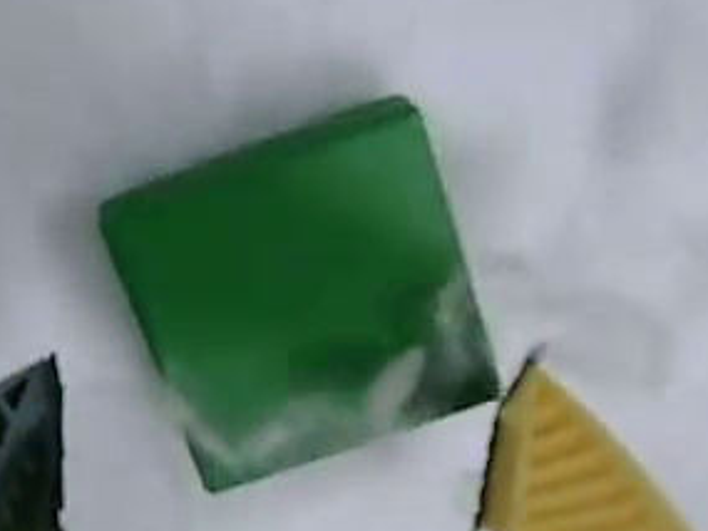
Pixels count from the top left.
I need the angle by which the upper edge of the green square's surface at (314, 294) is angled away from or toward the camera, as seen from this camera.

Toward by 23 degrees.

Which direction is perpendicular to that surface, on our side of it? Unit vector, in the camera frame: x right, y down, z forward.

(0.17, 0.36, -0.92)

